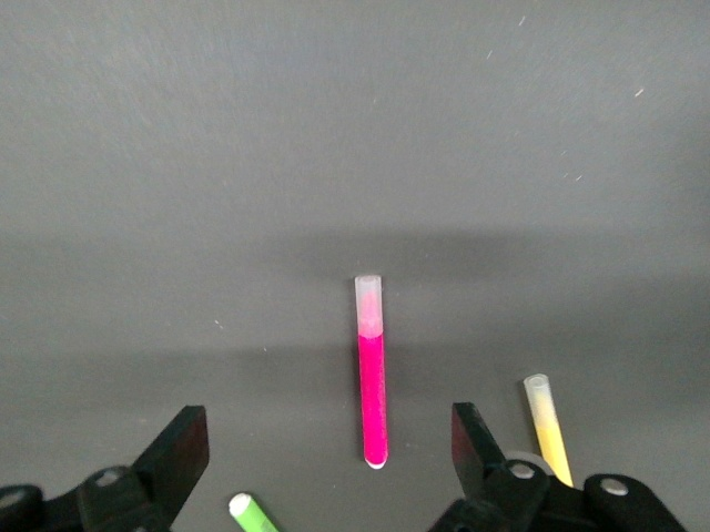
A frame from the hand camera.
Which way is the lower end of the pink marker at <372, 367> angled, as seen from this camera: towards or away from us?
Away
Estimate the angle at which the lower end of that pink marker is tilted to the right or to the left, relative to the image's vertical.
Right by 2°
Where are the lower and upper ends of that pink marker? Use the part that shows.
<376, 468> and <369, 275>
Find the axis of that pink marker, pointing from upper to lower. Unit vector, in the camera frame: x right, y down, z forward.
(0.04, 0.97, 0.25)
